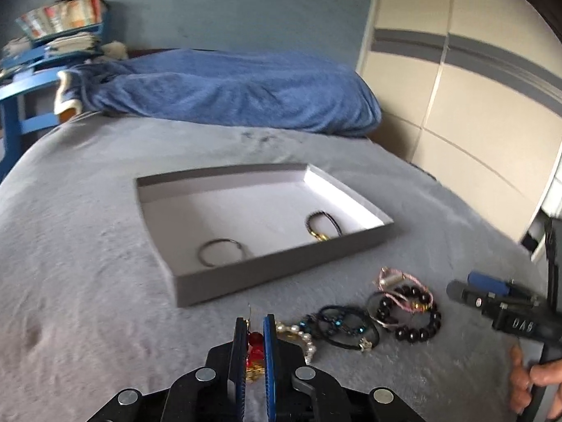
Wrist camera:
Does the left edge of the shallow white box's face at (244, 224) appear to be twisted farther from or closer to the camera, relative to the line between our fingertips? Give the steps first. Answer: Normal (right, down, forward): (0.21, -0.85, -0.48)
Line between the fingertips: (0.99, 0.02, 0.11)
Result: Closer
